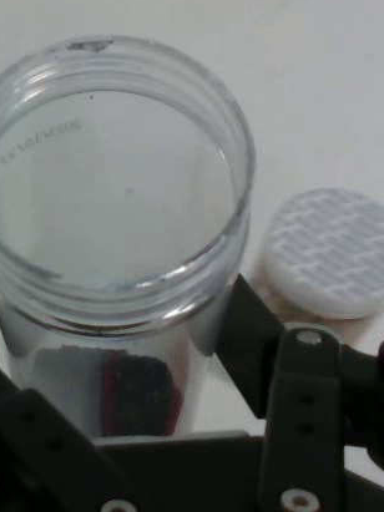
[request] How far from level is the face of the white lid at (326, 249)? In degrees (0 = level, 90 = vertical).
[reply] 1 deg
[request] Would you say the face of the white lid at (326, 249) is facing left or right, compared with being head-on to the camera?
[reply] Right
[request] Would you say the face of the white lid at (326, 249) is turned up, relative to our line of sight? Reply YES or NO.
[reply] YES
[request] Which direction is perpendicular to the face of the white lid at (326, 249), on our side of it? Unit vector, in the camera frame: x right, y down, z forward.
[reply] x=0.14, y=-0.51, z=-0.85
